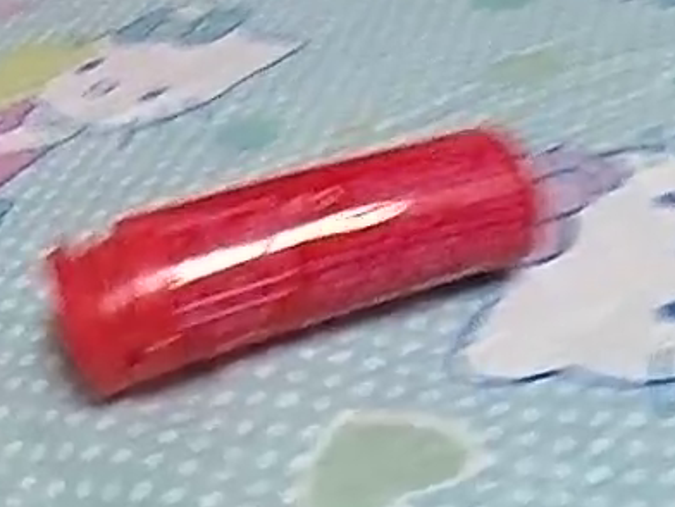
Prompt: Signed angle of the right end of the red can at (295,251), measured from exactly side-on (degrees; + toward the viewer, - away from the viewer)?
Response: -13

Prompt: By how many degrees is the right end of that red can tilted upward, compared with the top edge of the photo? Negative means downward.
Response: 18

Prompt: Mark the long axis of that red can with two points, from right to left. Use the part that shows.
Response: (536,183) and (61,334)

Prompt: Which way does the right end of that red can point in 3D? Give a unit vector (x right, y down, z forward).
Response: (0.93, -0.26, 0.25)

